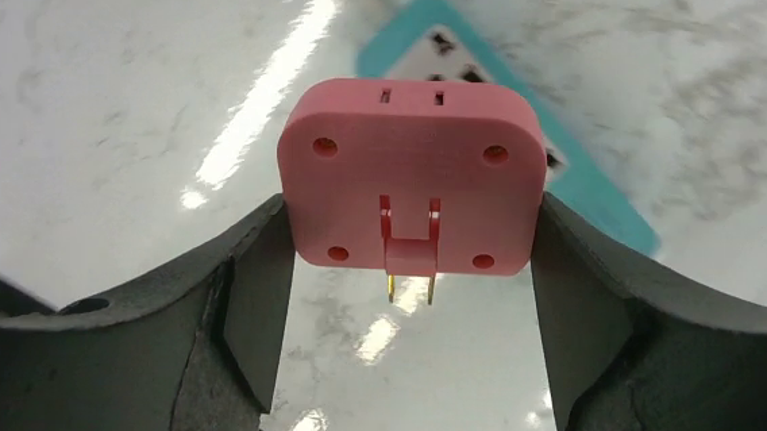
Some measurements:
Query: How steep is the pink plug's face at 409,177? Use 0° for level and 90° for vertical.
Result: 22°
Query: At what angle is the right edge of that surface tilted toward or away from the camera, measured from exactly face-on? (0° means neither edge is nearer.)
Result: 6° toward the camera
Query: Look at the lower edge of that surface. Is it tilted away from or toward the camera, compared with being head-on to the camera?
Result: Away from the camera
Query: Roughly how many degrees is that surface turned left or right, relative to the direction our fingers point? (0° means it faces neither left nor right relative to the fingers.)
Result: 4° left
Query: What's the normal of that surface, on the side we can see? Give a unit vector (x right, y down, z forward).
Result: x=-0.12, y=0.65, z=-0.75
